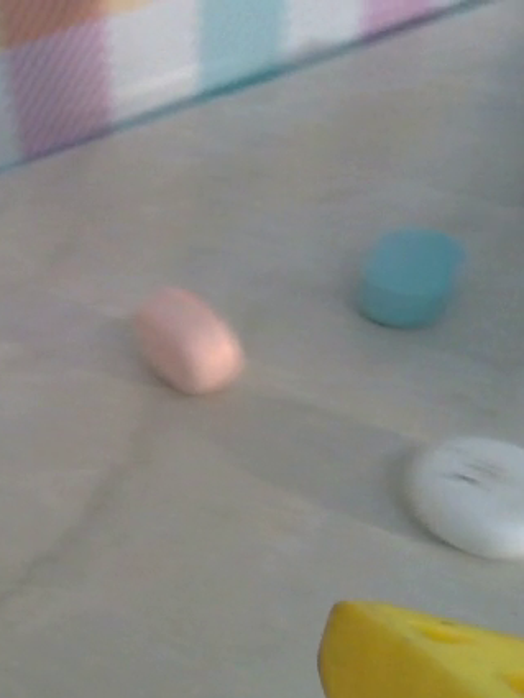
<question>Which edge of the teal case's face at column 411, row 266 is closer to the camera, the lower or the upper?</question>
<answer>Lower.</answer>
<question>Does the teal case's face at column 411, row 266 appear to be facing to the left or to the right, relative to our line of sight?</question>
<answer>Right.</answer>
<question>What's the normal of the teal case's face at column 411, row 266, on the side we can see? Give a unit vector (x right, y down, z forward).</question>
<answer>(0.10, -0.73, -0.67)</answer>
